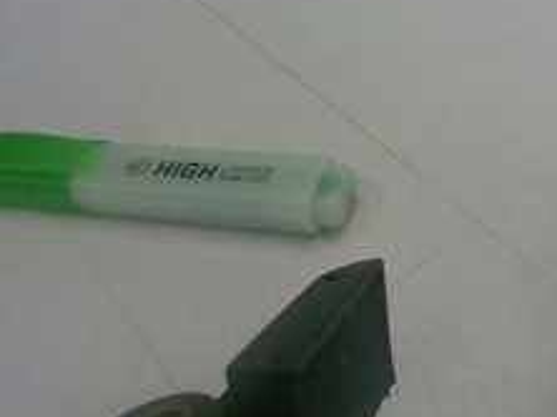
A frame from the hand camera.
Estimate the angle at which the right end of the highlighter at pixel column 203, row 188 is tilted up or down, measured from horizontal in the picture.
down by 5 degrees
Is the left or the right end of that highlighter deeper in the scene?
left
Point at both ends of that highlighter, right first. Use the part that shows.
column 355, row 200 and column 0, row 172
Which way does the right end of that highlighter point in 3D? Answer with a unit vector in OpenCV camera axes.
[0.88, 0.06, -0.48]
